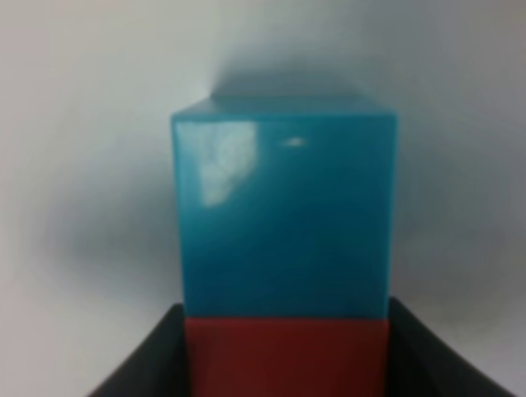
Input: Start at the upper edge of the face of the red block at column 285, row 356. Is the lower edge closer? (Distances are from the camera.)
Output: No.
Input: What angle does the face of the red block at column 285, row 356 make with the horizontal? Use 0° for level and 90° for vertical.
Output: 7°.
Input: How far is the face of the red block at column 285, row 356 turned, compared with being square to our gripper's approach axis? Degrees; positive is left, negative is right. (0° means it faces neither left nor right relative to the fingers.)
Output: 3
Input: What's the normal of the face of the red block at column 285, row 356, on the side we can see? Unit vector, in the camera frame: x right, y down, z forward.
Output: (-0.02, 0.36, -0.93)
